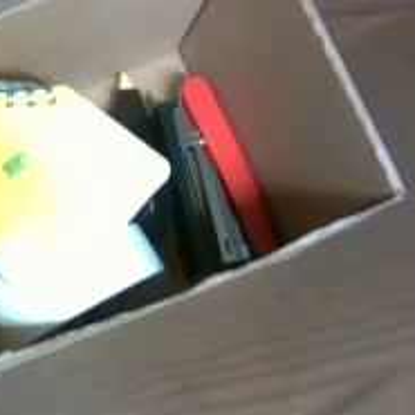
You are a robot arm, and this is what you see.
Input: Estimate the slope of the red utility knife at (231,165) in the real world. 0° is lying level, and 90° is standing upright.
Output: 4°
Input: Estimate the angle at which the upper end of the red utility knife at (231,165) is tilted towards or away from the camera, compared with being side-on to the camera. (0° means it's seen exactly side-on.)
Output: 7° away from the camera
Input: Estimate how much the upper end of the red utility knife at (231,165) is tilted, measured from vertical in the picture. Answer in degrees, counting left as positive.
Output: 25
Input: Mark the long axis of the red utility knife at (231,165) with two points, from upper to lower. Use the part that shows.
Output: (190,78) and (270,252)
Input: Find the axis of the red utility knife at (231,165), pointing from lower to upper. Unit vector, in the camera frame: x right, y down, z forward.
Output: (-0.42, -0.90, 0.09)
